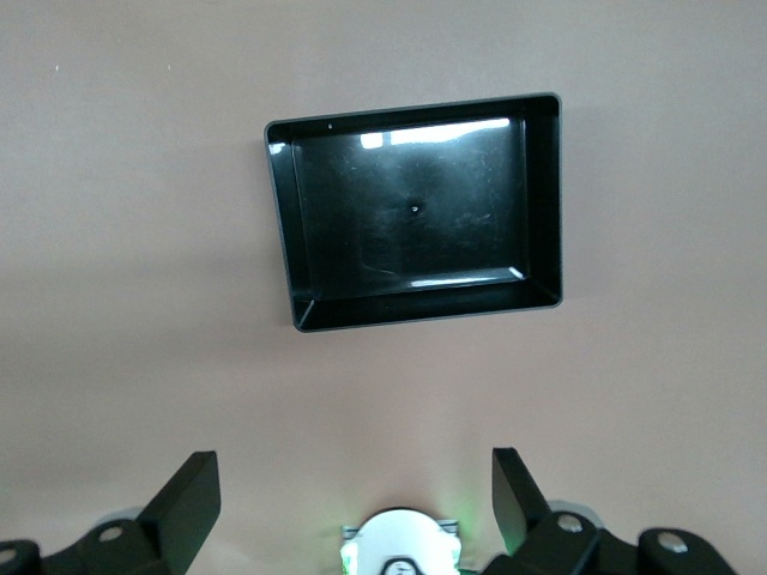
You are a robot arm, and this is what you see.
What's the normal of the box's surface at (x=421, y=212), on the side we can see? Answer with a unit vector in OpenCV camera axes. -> x=-0.01, y=0.26, z=-0.97
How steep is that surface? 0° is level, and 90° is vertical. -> 0 deg
